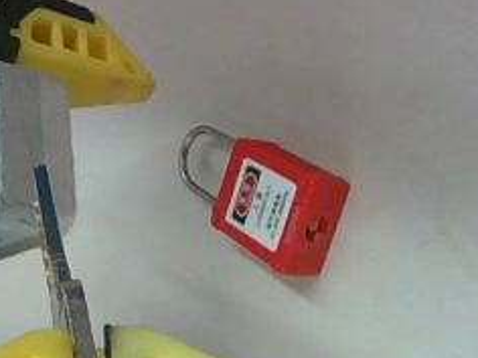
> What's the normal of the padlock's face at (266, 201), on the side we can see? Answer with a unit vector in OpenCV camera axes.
x=-0.73, y=-0.08, z=-0.68
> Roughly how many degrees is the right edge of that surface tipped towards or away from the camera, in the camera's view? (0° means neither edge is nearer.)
Towards the camera by 45°.
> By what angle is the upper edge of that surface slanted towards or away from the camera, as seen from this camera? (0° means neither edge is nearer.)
Away from the camera by 5°.
